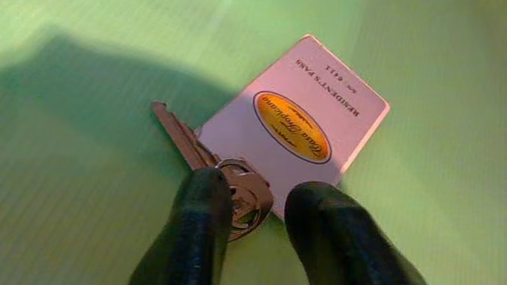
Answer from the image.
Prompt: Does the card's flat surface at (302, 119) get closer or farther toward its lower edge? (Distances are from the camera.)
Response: Closer.

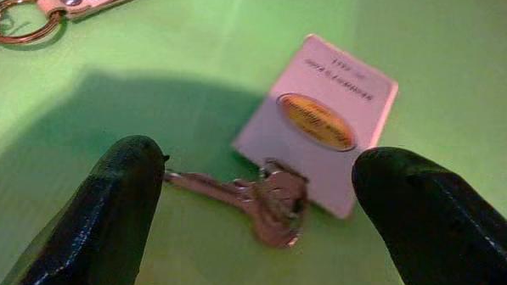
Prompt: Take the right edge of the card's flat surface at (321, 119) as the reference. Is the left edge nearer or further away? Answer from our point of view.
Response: Nearer.

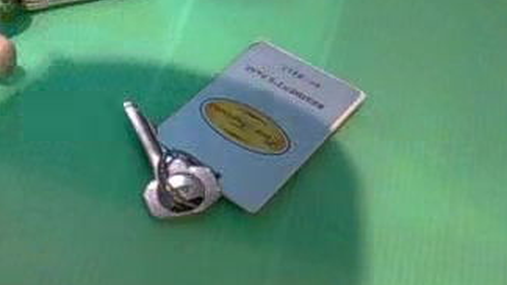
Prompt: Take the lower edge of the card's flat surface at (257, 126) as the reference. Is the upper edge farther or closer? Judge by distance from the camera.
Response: Farther.

